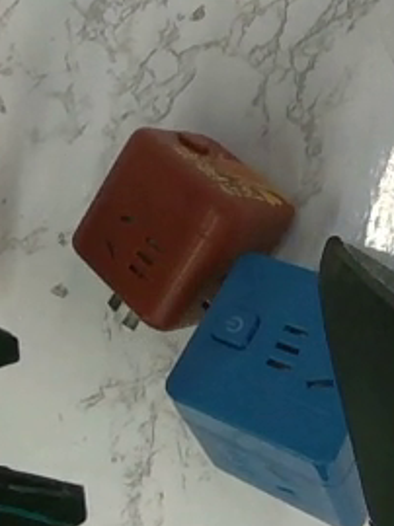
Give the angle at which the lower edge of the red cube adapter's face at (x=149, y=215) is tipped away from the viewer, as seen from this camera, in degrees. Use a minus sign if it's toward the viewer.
0
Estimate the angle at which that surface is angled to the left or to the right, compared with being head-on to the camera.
to the left by 36°
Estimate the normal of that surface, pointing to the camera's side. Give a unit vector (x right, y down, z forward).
x=-0.54, y=0.05, z=-0.84
